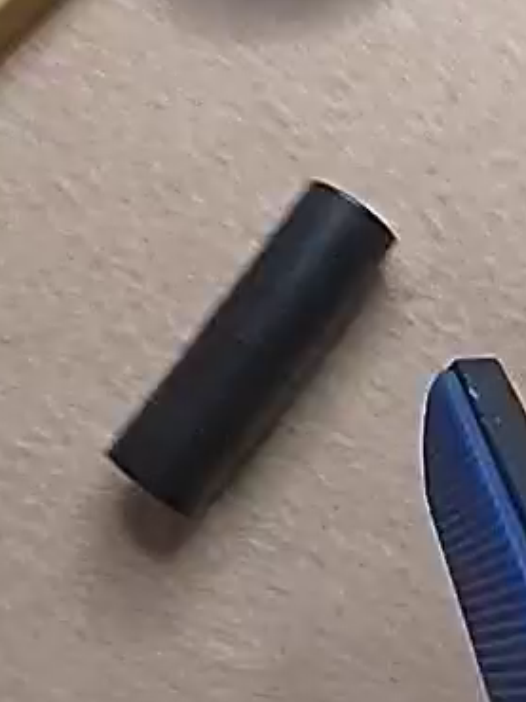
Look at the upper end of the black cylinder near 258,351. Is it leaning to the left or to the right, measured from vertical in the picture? to the right
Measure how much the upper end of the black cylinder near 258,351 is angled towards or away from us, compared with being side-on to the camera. away from us by 3°
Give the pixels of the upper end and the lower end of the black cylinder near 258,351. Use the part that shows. 361,203 and 153,496
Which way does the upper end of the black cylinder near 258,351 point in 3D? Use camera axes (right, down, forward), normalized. x=0.57, y=-0.82, z=0.06
